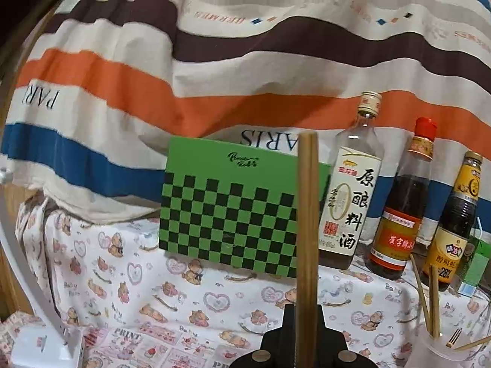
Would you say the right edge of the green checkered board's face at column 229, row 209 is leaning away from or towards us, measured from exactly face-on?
towards us
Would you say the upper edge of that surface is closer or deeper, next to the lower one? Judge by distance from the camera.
closer
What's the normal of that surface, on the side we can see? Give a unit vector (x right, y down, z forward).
(-0.15, 0.10, -0.98)
